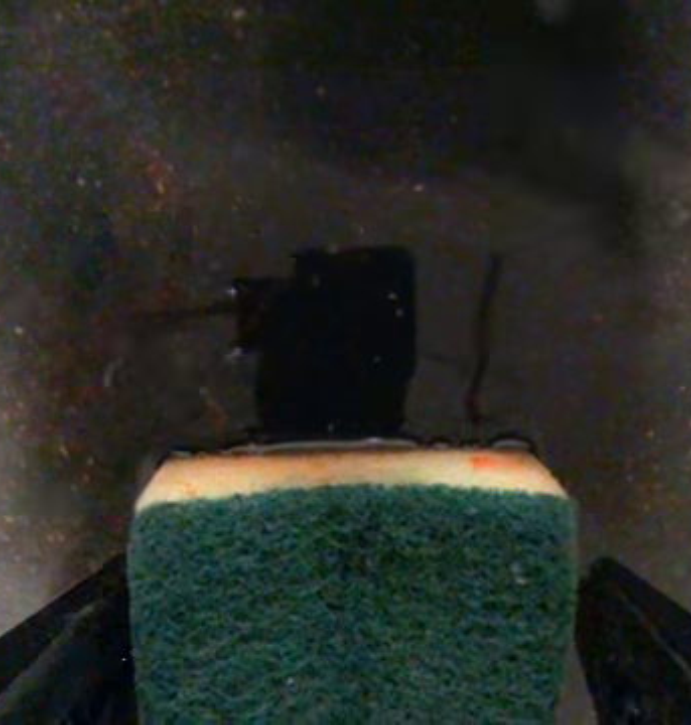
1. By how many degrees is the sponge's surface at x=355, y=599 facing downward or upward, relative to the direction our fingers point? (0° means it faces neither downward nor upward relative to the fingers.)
up by 23 degrees
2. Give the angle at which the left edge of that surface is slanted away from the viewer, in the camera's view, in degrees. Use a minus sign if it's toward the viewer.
-3
